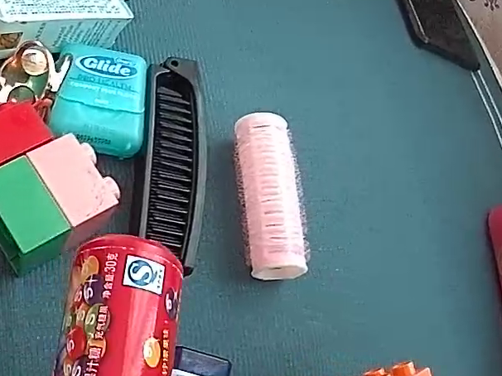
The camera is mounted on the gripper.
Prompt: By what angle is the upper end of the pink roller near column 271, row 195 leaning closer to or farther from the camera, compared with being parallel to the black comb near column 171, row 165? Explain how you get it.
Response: Ends: upper column 255, row 112; lower column 284, row 279
Axis, lower to upper (right, down, forward): x=-0.14, y=-0.90, z=0.40
Other ends: upper column 175, row 57; lower column 165, row 273
Other axis, lower to upper: x=-0.01, y=-0.89, z=0.45
Result: 3 degrees closer to the camera.

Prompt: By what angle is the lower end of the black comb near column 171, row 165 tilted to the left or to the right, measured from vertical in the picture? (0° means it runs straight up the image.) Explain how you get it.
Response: Ends: lower column 165, row 273; upper column 175, row 57
Result: 3 degrees to the left.

